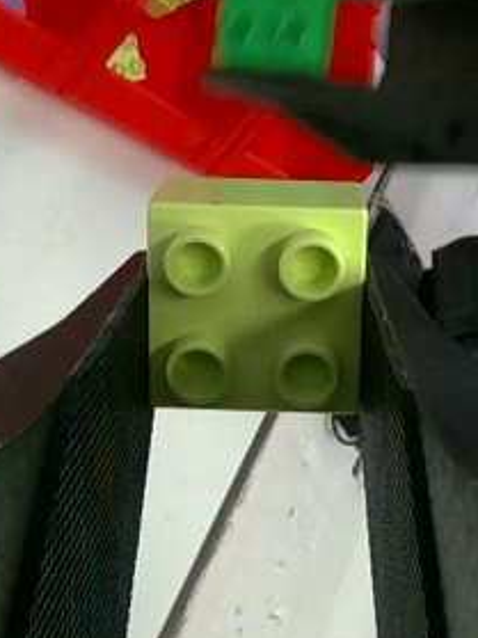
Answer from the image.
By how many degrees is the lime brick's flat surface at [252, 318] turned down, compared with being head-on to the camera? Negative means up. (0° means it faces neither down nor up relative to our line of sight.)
21
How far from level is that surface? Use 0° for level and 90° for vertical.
61 deg
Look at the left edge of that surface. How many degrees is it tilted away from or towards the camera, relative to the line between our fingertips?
away from the camera by 1 deg
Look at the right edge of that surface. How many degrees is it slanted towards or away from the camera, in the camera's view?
towards the camera by 5 deg
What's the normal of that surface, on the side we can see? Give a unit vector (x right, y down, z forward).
[-0.09, 0.35, -0.93]
